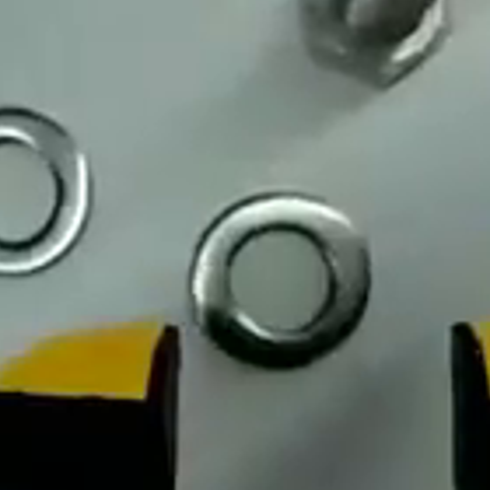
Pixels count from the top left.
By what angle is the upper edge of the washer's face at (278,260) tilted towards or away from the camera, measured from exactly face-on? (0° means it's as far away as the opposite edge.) 3 deg towards
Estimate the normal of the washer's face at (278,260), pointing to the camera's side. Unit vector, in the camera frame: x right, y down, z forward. (-0.02, 0.03, -1.00)
